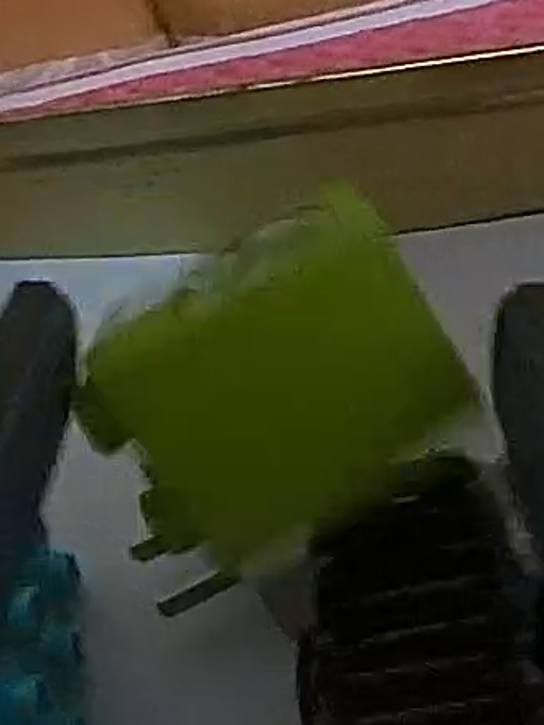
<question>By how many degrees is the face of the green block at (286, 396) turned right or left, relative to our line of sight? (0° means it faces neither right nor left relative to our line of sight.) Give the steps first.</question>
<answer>Normal (right, down, forward): (0.12, 0.18, -0.98)
Result: 8° right.</answer>
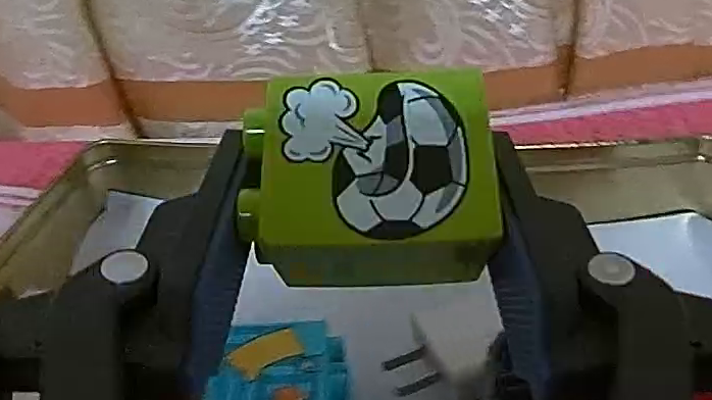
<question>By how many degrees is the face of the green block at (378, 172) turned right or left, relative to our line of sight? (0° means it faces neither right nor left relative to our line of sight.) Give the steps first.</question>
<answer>Normal (right, down, forward): (-0.08, -0.34, -0.94)
Result: 3° left.</answer>
